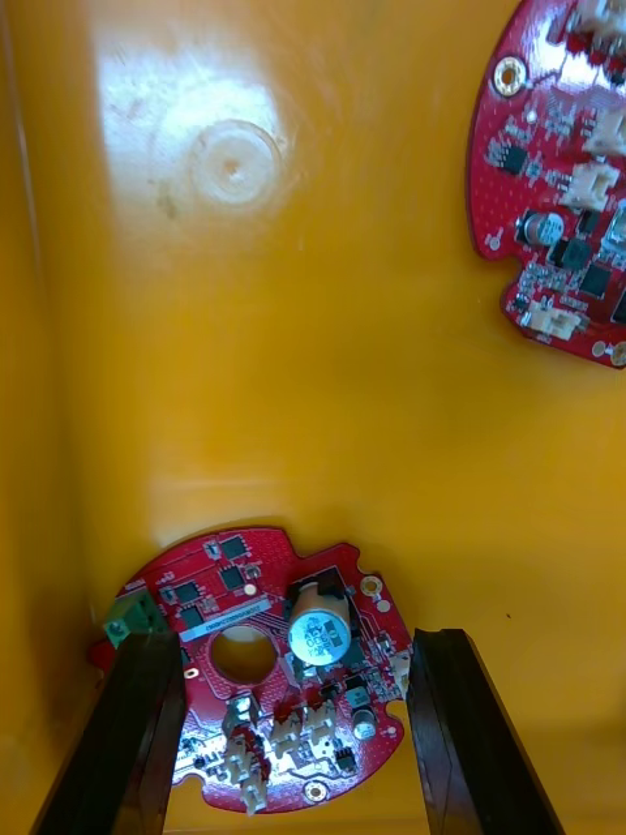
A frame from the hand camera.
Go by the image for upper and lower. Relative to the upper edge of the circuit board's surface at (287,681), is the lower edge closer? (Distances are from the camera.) no
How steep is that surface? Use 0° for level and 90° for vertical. 8 degrees
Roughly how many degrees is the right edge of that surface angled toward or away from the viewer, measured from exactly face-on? toward the viewer by 6 degrees
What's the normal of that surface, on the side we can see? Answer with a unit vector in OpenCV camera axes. x=-0.04, y=0.20, z=-0.98
